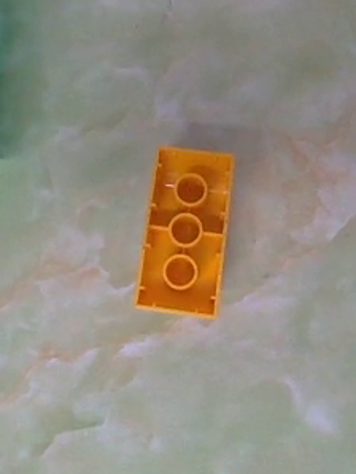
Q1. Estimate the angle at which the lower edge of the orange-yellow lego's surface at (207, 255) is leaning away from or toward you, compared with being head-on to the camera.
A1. 7 deg toward.

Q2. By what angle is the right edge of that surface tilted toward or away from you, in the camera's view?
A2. 0 deg.

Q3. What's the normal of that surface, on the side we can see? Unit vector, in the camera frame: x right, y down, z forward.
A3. x=-0.05, y=-0.15, z=-0.99

